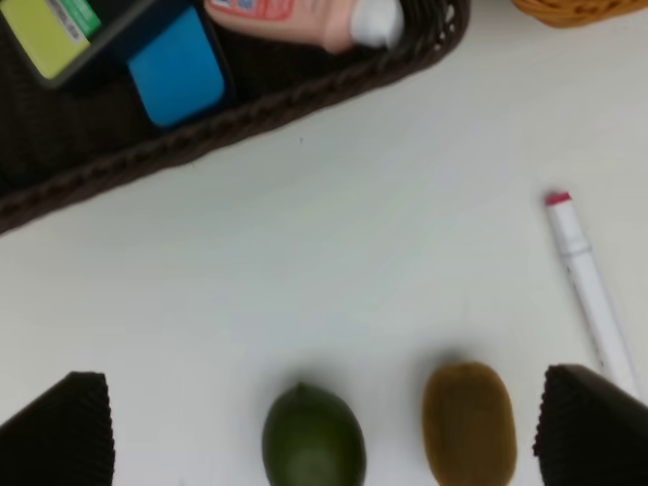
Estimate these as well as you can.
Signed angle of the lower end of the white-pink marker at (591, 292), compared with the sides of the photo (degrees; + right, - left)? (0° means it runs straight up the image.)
19
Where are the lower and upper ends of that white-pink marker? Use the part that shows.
(629, 400) and (556, 192)
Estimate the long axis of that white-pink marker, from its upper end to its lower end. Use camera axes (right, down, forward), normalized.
x=0.32, y=0.95, z=0.01
